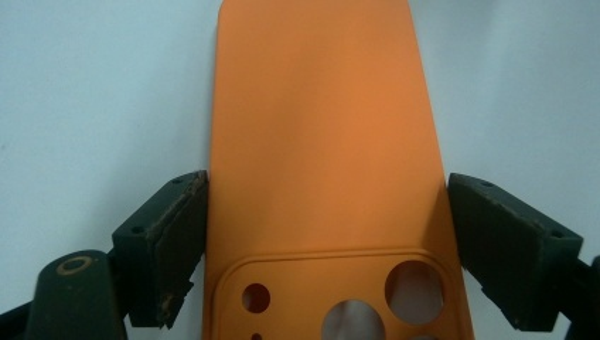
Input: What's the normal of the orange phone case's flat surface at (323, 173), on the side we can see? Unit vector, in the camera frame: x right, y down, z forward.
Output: (0.01, -0.35, -0.94)
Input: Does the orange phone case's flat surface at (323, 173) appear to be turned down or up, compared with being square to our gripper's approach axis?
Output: up
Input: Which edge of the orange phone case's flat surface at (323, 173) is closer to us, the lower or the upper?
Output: lower
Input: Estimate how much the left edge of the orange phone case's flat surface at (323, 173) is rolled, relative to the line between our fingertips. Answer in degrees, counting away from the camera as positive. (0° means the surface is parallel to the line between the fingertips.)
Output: 0
